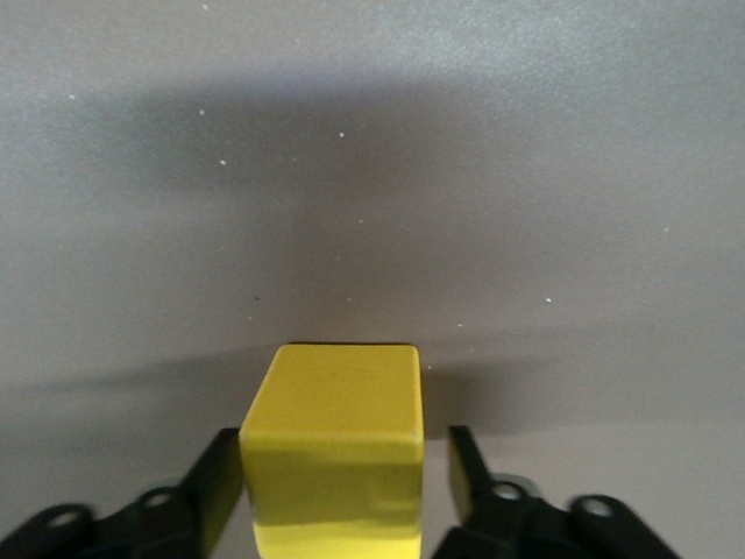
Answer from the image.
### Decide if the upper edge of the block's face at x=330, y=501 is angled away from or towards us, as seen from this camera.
towards

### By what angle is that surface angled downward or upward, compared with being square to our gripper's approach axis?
13 degrees down

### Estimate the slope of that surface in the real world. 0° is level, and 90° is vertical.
2 degrees

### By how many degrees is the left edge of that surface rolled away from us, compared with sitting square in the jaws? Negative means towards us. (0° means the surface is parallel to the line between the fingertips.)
4

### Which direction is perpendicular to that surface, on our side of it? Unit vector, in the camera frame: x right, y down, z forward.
x=-0.07, y=0.33, z=-0.94

